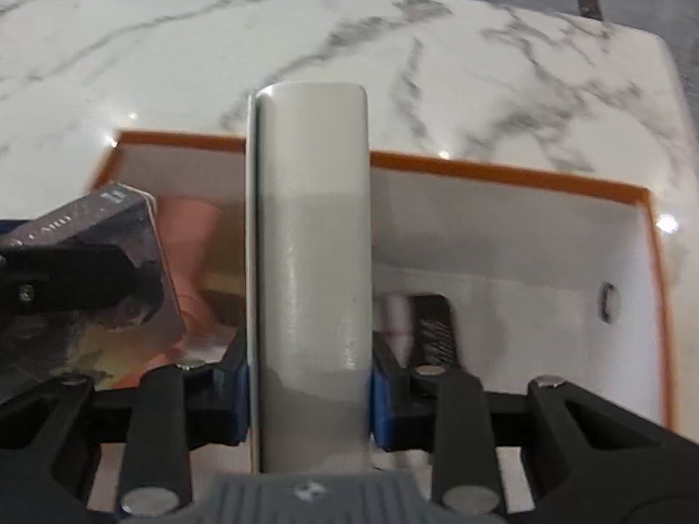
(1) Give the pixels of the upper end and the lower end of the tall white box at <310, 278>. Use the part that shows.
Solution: <307, 82> and <313, 473>
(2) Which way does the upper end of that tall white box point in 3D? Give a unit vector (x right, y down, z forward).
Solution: [-0.02, -1.00, 0.04]
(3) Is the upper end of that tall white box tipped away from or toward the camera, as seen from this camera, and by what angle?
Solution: 1 degree away
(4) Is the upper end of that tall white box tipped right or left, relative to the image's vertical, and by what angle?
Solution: 1 degree left
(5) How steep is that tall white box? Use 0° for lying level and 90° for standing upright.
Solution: 27 degrees
